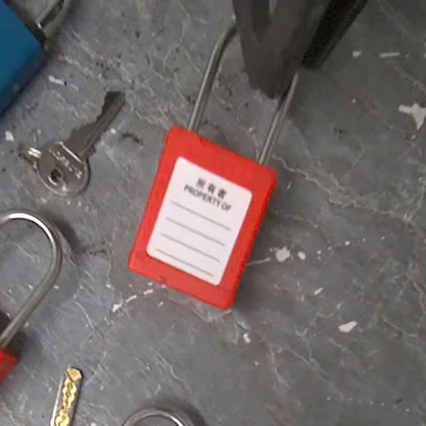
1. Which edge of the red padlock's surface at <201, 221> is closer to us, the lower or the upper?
The lower edge
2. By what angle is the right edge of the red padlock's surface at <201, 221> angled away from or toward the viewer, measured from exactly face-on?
Away from the viewer by 4 deg
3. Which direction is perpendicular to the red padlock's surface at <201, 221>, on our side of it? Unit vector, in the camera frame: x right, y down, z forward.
(0.08, -0.29, -0.95)
